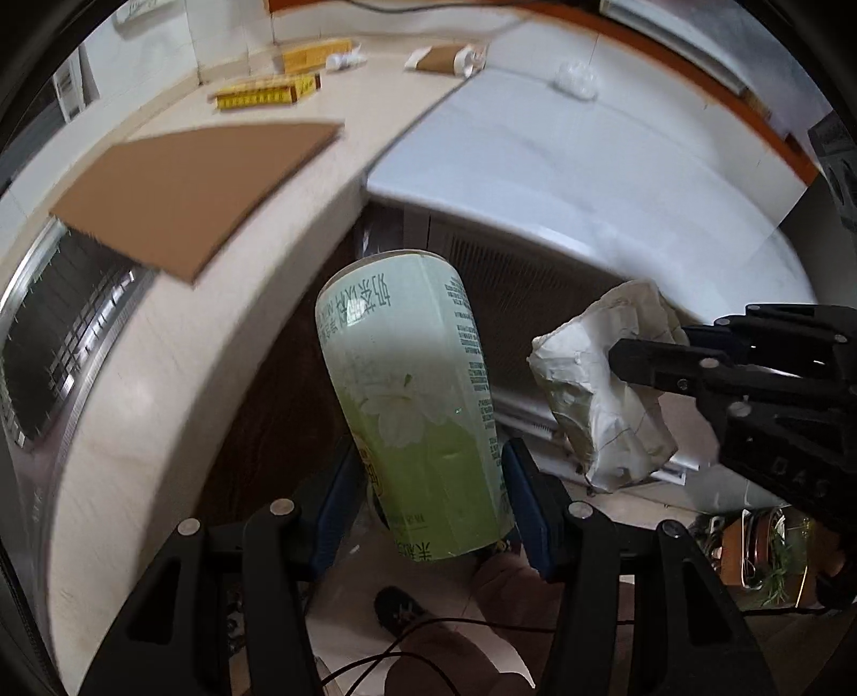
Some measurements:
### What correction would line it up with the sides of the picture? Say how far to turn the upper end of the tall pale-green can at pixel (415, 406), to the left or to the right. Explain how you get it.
Ends: upper (379, 253); lower (454, 557)
Result: Turn it to the right by 14°

